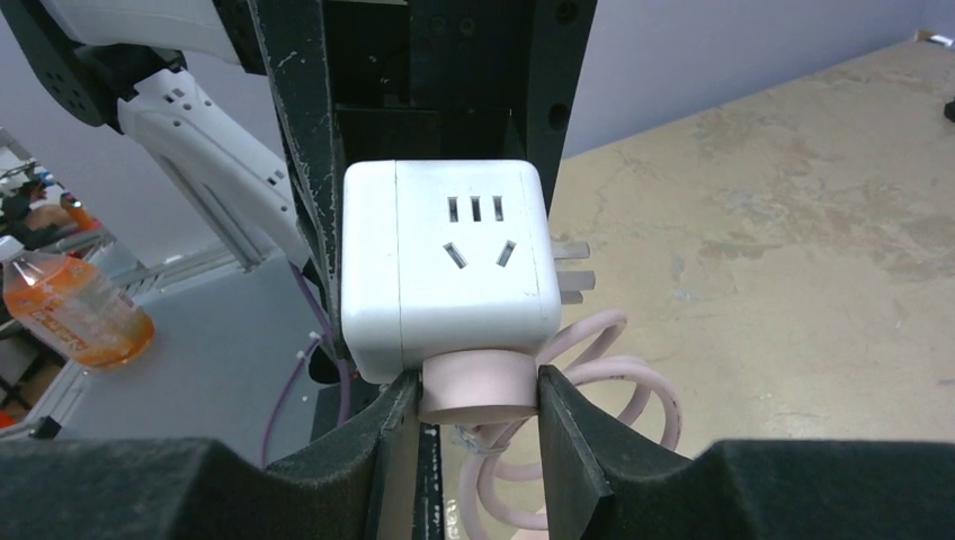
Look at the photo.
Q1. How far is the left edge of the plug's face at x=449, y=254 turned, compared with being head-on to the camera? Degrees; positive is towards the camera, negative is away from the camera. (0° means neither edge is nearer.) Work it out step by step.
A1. Normal (right, down, forward): [0.10, -0.42, -0.90]
Result: 3

